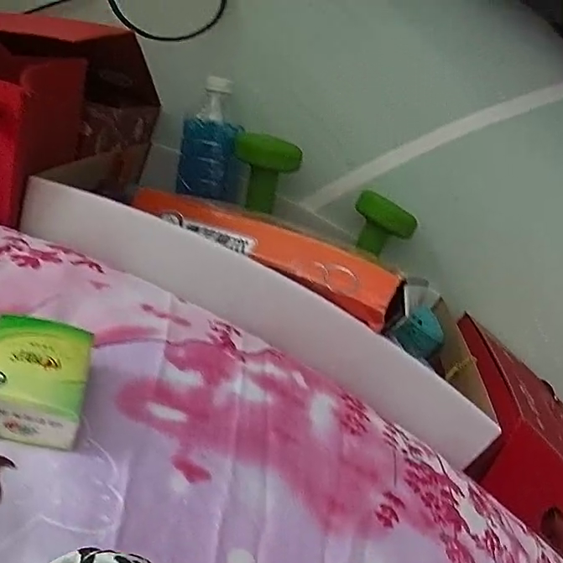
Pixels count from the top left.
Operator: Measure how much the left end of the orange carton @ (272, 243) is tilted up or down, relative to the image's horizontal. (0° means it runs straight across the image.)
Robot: Up by 23 degrees
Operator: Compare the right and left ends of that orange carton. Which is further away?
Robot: The left end
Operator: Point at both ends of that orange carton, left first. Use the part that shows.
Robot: (135, 194) and (402, 310)
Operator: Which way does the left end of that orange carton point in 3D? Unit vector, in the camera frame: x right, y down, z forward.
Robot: (-0.83, -0.39, 0.40)
